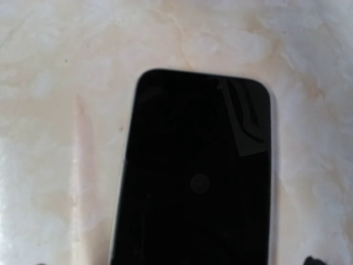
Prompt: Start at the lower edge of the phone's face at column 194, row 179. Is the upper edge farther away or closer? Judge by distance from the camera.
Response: Farther away

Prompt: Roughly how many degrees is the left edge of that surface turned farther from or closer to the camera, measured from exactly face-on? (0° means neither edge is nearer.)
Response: 8° closer

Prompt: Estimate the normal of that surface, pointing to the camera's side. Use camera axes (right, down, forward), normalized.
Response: [0.08, -0.34, -0.94]

